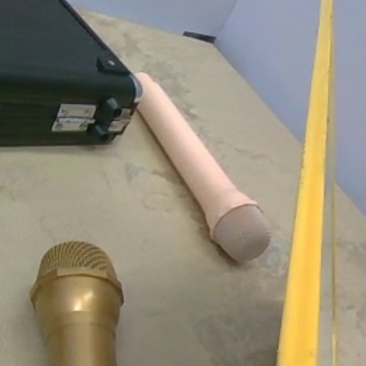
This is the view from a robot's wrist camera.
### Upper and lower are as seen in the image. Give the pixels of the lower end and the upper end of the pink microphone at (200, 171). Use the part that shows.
(258, 255) and (133, 76)

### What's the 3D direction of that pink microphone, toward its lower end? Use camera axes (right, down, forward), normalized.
(0.40, 0.61, -0.69)

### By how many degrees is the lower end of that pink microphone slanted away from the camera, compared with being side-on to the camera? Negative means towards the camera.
-45

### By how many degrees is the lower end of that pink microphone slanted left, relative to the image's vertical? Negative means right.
-35

